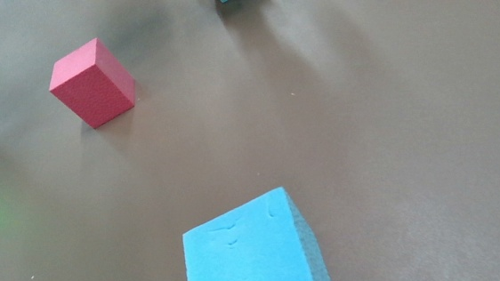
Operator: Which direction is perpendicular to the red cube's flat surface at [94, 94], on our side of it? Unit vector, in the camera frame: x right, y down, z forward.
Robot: (0.21, 0.64, -0.74)
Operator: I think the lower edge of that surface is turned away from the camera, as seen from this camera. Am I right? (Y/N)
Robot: Y
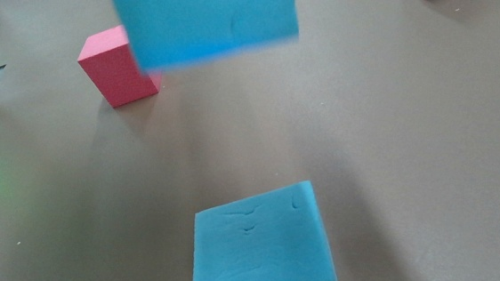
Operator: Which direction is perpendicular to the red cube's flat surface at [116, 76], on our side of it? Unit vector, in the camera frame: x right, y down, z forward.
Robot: (0.09, 0.63, -0.78)
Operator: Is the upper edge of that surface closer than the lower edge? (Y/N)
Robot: Y
